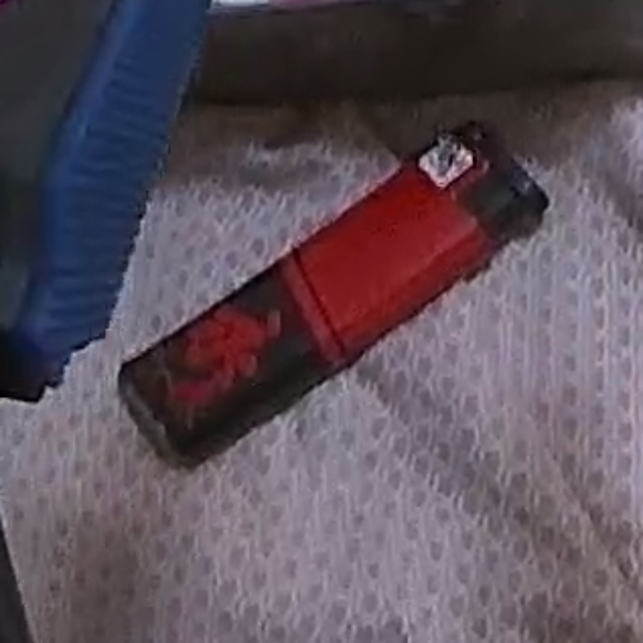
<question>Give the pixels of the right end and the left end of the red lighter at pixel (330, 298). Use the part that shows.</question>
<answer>(511, 153) and (143, 431)</answer>
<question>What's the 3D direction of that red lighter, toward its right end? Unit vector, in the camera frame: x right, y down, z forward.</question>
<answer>x=0.78, y=-0.63, z=-0.04</answer>
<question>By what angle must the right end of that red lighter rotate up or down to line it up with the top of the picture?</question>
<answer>turn it 37° down</answer>
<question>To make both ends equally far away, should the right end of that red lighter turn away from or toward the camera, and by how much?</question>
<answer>turn it 1° away from the camera</answer>
